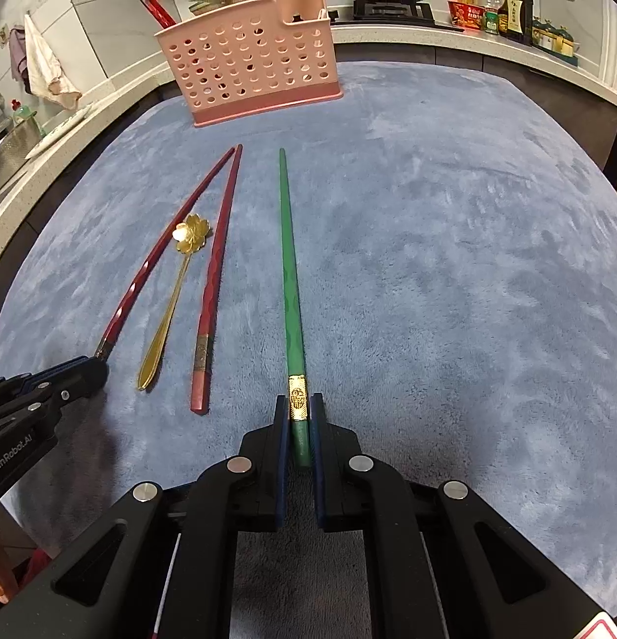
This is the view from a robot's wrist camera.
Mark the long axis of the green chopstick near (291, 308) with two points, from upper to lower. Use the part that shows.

(281, 148) and (303, 468)

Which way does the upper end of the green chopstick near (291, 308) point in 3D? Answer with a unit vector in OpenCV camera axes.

[-0.09, -0.85, 0.52]

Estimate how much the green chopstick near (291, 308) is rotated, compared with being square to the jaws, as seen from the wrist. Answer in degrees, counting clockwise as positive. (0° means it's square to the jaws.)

-6

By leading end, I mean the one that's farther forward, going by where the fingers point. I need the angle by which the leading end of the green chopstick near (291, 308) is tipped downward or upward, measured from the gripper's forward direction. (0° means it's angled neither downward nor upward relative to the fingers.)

46° up

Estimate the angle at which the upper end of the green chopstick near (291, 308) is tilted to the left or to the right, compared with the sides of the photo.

4° left

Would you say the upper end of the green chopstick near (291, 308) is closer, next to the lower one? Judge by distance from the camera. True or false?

false

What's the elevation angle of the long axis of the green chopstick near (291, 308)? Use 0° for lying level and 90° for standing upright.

2°

